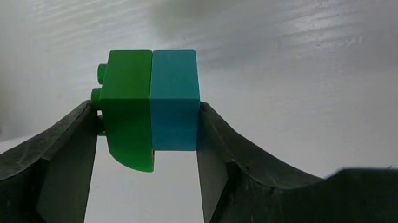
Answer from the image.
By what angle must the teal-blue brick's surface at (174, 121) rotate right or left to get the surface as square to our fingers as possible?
turn it 2 deg right
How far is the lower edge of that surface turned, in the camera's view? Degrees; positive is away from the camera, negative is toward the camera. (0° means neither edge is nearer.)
42
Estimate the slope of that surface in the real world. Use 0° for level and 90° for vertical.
6 deg
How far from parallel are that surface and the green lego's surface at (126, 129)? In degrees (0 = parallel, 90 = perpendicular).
1 deg
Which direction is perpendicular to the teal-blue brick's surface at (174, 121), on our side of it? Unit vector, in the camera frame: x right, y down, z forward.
x=0.05, y=0.65, z=-0.76
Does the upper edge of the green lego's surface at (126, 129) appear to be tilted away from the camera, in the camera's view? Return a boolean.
false
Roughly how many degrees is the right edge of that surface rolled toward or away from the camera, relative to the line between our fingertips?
3 deg toward the camera
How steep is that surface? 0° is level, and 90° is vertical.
6 deg
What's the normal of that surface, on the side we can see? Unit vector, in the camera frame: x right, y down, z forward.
x=0.03, y=0.66, z=-0.75
